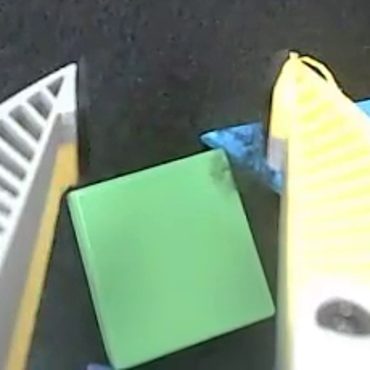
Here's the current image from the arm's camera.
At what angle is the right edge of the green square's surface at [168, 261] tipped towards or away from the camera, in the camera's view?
Away from the camera by 12°

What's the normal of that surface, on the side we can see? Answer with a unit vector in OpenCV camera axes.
x=0.22, y=-0.09, z=-0.97

